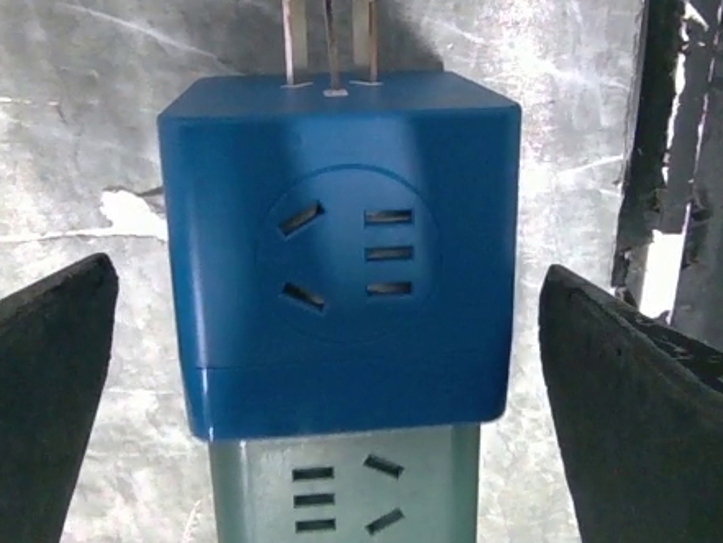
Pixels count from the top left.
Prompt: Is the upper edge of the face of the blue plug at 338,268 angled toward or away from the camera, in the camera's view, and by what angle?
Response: 19° toward the camera

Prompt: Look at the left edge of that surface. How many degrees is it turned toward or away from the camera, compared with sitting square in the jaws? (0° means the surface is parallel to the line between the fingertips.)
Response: 6° toward the camera

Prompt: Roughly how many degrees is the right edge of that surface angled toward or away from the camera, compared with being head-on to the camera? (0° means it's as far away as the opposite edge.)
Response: 4° away from the camera

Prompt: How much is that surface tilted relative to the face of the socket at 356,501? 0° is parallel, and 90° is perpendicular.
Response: 8°

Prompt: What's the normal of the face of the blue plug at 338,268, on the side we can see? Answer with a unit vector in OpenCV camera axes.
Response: [0.10, 0.32, -0.94]

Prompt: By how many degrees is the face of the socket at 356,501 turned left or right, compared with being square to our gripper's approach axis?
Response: 6° right

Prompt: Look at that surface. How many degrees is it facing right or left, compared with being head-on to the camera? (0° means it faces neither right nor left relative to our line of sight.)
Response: 7° right

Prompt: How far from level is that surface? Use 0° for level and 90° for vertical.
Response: 3°

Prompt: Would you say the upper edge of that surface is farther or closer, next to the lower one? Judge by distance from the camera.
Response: closer

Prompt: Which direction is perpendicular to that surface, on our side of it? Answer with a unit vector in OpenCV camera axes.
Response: [0.09, 0.45, -0.89]

